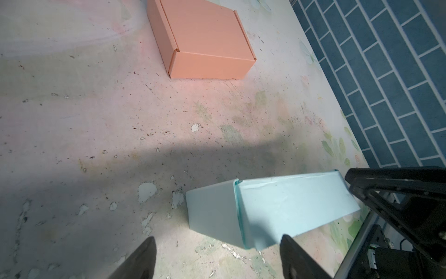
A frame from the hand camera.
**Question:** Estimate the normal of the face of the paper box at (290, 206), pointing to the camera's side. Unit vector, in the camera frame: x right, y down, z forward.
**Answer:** [0.48, -0.45, -0.76]

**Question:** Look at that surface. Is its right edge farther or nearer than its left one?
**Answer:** farther

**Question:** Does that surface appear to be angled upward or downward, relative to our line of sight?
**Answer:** up

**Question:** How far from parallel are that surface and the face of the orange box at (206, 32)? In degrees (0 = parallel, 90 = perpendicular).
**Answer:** 5°

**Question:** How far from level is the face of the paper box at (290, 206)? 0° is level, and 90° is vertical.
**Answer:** 6°

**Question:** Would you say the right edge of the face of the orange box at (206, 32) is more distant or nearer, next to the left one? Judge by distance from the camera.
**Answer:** more distant

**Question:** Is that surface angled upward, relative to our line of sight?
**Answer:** yes

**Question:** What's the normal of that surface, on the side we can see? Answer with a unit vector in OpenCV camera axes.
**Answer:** [0.51, -0.36, -0.78]

